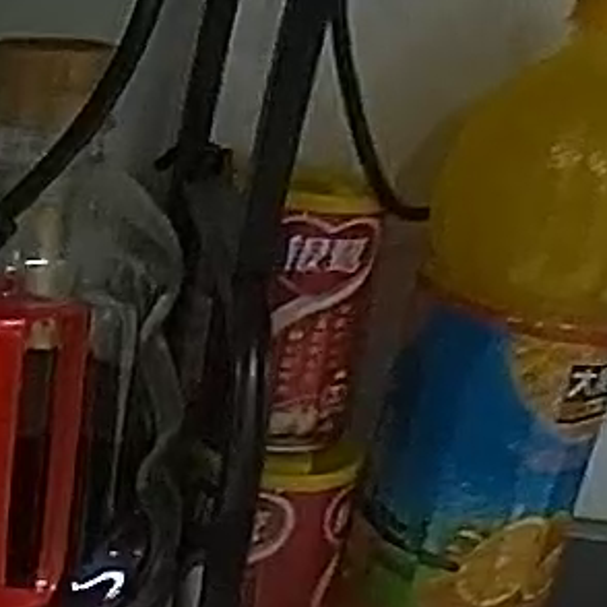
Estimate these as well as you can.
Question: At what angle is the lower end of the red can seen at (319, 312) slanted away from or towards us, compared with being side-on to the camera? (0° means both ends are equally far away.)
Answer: away by 17°

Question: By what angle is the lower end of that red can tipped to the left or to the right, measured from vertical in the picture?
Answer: left by 7°

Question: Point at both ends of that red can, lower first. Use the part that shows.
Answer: (302, 454) and (337, 171)

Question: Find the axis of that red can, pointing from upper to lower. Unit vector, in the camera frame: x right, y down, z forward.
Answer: [-0.09, 0.96, 0.28]

